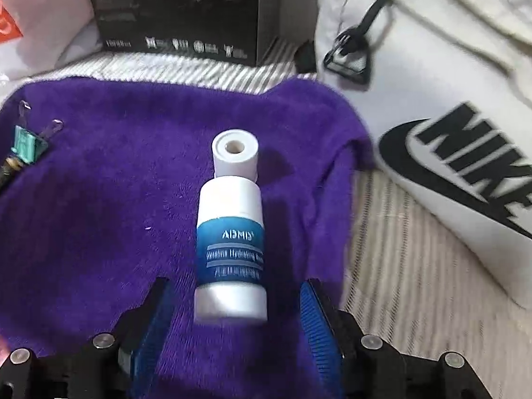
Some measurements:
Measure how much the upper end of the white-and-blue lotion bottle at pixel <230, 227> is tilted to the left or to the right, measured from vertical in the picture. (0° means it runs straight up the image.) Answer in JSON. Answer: {"direction": "right", "degrees": 4}
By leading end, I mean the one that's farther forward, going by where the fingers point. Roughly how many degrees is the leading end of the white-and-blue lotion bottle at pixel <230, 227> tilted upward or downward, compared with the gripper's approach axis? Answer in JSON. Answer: {"direction": "up", "degrees": 39}
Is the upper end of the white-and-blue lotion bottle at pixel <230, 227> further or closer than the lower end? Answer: further
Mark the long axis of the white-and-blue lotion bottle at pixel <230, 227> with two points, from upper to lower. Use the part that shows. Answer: <236, 129> and <224, 325>
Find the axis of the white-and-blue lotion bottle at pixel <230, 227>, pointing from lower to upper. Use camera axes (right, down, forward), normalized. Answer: x=-0.02, y=-0.79, z=0.61
